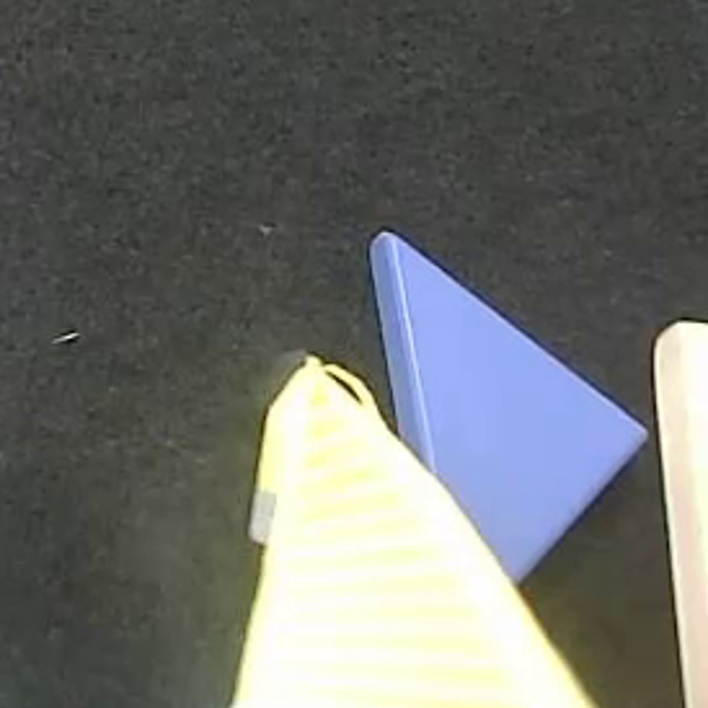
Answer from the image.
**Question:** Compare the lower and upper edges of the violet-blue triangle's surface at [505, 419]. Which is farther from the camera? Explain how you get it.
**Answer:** Normal (right, down, forward): [0.29, -0.44, -0.85]
Result: upper

